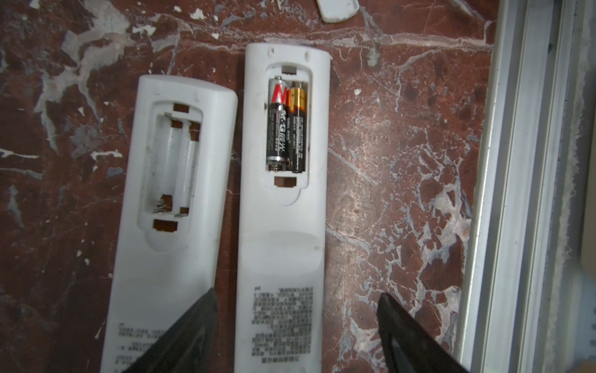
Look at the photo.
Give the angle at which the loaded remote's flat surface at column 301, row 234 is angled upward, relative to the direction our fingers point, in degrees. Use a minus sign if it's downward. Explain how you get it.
Normal (right, down, forward): x=0.12, y=0.00, z=-0.99
Fingers: x=-0.02, y=-0.45, z=0.89
Result: 27
